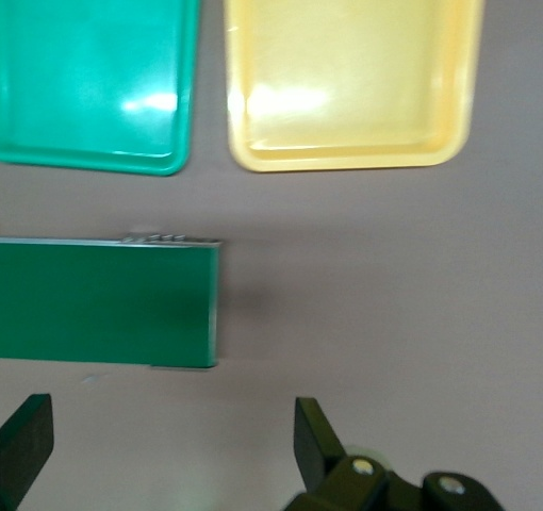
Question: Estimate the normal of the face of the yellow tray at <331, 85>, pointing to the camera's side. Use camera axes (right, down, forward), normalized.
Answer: [0.11, 0.25, -0.96]

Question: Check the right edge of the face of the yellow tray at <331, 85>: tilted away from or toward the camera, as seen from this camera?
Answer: away

